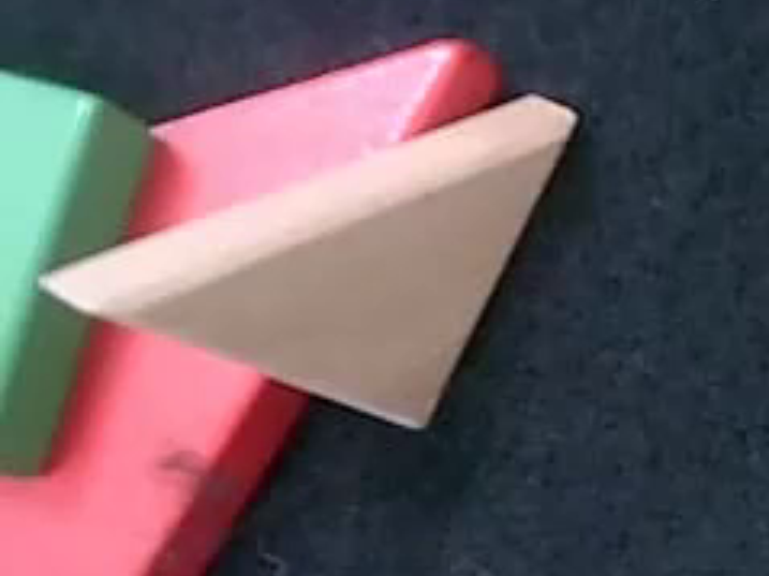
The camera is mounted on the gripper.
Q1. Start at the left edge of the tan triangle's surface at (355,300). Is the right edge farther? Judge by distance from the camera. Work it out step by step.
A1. Normal (right, down, forward): x=0.56, y=0.30, z=-0.77
Result: yes

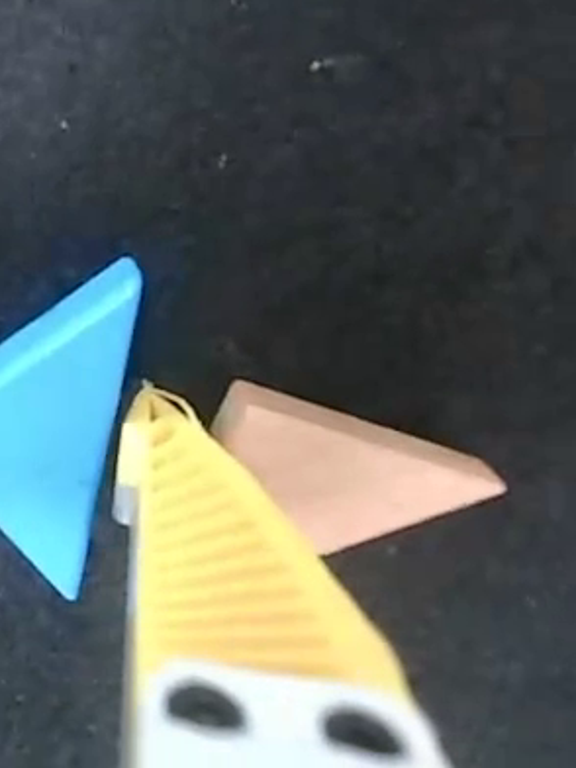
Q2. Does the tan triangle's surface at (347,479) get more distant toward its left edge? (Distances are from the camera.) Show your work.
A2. Normal (right, down, forward): x=0.25, y=0.45, z=-0.86
Result: no

